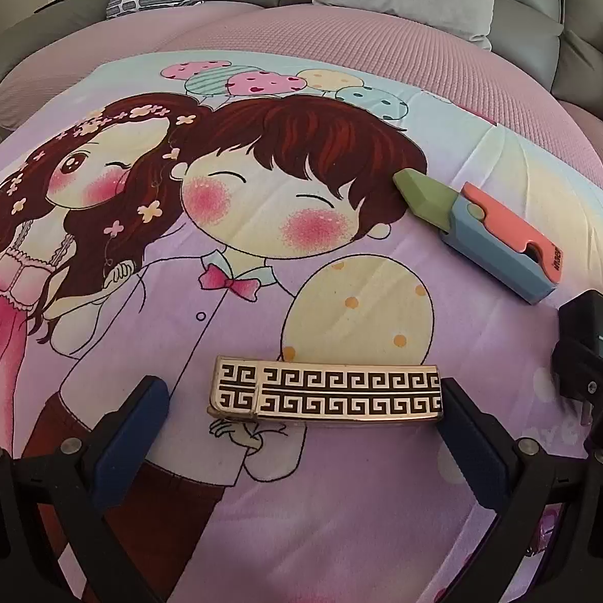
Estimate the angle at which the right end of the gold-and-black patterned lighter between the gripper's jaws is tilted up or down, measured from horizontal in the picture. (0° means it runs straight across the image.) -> 2 degrees down
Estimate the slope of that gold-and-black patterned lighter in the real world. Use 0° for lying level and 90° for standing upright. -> 1 degree
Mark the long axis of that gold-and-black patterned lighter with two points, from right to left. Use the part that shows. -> <443, 393> and <210, 386>
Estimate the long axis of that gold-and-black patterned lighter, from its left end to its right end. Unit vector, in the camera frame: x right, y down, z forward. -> x=1.00, y=0.06, z=0.05
